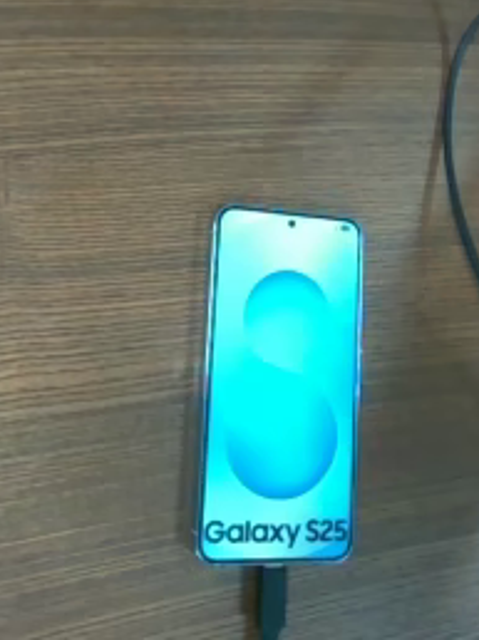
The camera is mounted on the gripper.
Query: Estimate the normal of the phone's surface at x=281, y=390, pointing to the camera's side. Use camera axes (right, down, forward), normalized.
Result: [0.35, 0.00, -0.94]
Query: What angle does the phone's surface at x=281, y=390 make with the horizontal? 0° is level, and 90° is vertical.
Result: 2°
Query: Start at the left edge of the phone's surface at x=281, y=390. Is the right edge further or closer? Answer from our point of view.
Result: further
